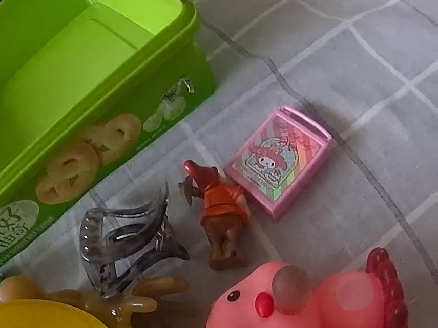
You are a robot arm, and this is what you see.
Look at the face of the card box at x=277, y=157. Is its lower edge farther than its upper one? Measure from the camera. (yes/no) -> No.
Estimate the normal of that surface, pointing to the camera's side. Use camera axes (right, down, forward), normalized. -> [-0.24, -0.49, -0.84]
